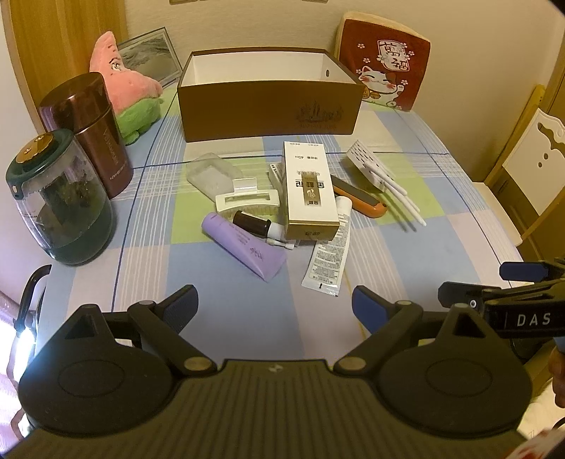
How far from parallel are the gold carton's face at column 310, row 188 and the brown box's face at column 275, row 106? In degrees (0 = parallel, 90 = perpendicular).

88°

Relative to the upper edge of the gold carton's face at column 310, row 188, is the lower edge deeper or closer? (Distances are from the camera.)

Closer

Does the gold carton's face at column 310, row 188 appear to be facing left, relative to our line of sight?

No

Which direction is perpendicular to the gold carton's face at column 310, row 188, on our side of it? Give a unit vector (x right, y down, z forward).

[0.10, -0.53, -0.85]

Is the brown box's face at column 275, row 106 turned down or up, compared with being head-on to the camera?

Down

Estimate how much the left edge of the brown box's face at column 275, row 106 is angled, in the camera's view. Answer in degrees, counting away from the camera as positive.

-11

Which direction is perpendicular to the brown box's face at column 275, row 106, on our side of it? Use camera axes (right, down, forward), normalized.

[0.18, 0.82, -0.54]

